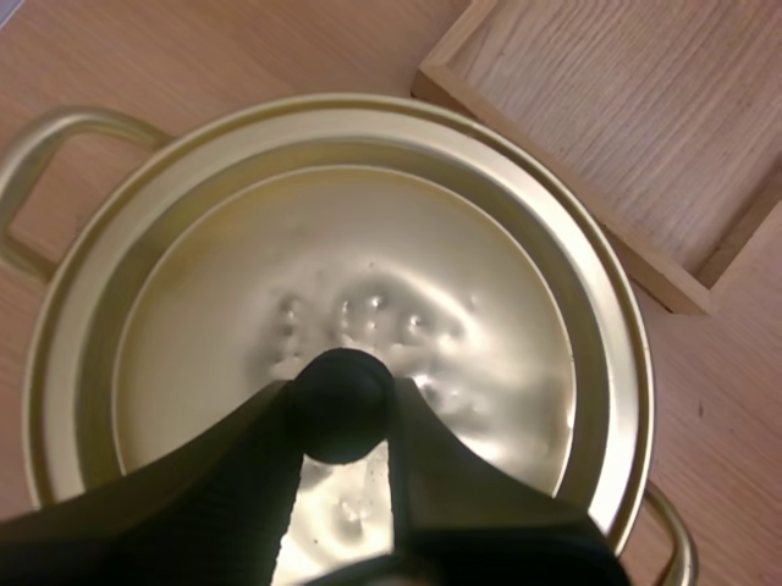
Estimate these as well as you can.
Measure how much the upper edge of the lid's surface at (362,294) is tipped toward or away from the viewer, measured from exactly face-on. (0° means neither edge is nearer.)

Toward by 4 degrees

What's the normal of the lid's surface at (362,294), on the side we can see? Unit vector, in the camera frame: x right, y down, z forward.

[0.03, 0.06, -1.00]

